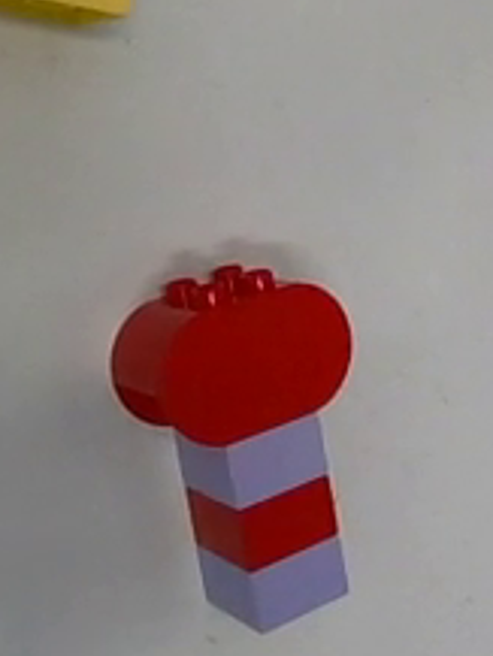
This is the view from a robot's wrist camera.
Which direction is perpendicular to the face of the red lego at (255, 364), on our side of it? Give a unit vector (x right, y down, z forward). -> x=0.51, y=0.08, z=-0.86
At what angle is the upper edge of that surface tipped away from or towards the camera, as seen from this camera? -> towards the camera by 7°
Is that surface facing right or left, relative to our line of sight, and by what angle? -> right by 31°
